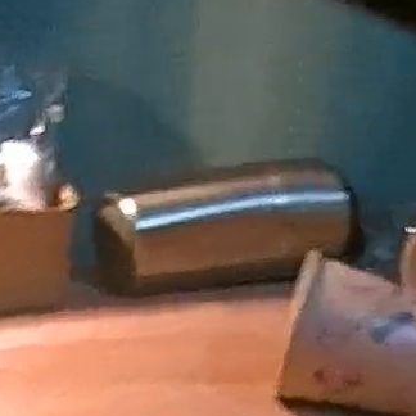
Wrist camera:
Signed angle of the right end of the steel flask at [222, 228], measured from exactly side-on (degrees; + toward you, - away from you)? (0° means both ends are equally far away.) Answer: -27
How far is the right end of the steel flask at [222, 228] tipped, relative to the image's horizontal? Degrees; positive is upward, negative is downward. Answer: 14
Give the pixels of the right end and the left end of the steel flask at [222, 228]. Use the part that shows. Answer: [355, 201] and [92, 265]
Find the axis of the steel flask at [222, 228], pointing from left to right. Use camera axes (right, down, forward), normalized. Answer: x=0.88, y=-0.21, z=0.43
